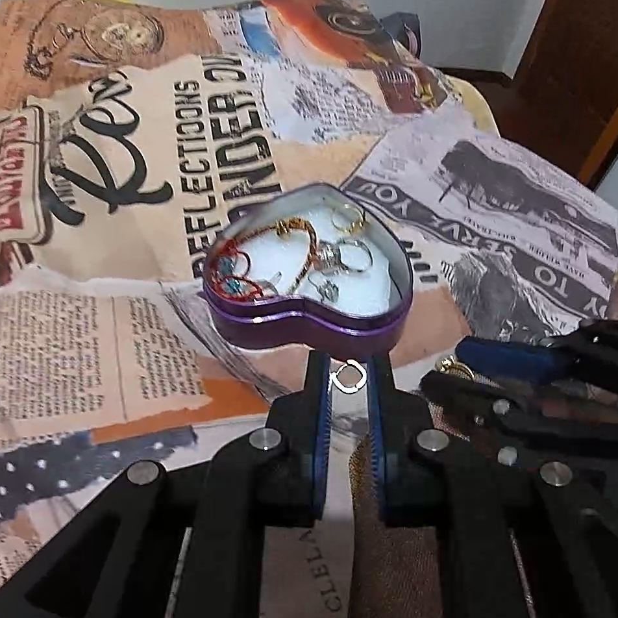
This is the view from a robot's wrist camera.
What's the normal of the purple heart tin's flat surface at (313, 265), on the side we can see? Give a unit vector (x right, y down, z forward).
(-0.03, -0.60, -0.80)
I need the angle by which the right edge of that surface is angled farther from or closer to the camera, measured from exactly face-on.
2° closer to the camera.
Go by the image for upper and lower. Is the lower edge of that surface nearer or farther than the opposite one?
Nearer.
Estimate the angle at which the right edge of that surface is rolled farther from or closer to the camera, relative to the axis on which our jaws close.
2° farther from the camera.
